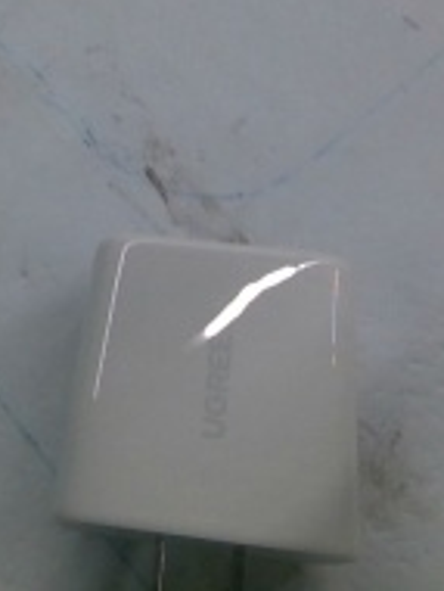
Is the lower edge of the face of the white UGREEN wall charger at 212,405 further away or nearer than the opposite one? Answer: Nearer.
